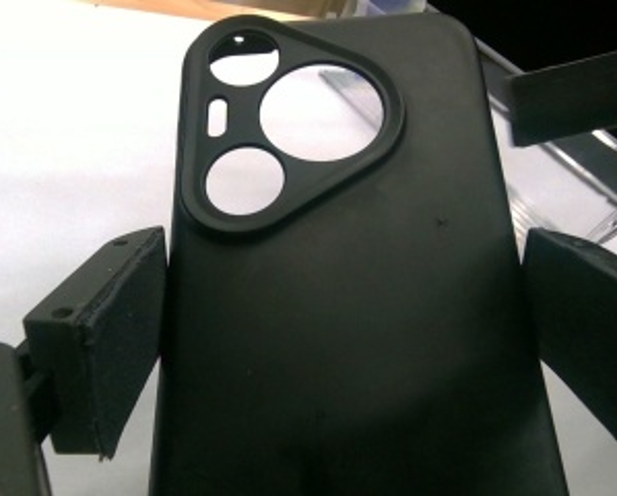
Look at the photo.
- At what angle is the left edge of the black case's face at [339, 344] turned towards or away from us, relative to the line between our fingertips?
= Away by 3°
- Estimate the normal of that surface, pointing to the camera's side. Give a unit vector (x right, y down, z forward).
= (-0.02, -0.20, -0.98)
